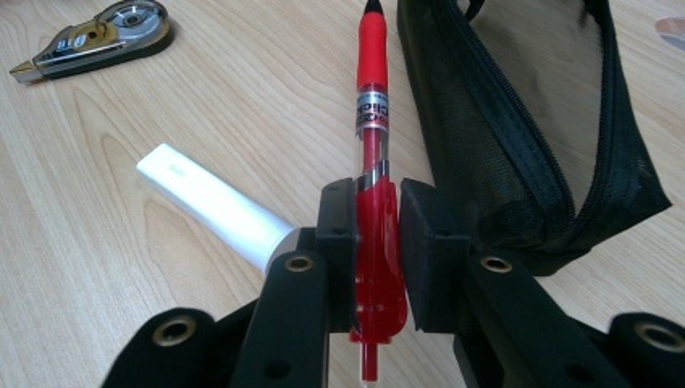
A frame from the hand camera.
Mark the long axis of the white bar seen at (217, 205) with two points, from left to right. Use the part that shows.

(146, 154) and (280, 250)

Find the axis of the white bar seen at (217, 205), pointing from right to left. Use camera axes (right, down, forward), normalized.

x=-0.81, y=-0.48, z=0.33

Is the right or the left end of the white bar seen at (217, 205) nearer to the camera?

Right.

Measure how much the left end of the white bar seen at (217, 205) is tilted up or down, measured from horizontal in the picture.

Up by 36 degrees.

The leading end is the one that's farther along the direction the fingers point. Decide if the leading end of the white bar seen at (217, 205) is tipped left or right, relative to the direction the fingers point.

Left.

